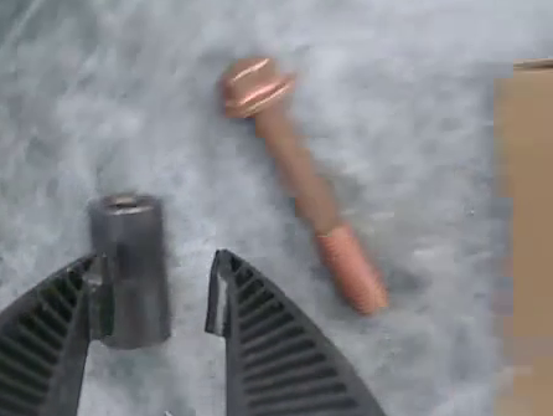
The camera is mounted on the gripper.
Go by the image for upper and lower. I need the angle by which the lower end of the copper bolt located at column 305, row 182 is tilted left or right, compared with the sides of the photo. right by 27 degrees
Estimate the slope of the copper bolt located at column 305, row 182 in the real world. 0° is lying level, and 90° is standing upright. 3 degrees
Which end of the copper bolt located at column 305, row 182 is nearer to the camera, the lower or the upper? upper
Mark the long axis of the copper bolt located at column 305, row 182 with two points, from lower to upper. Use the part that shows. column 373, row 314 and column 241, row 58
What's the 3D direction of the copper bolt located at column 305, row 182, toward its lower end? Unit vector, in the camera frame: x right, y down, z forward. (0.44, 0.84, 0.33)
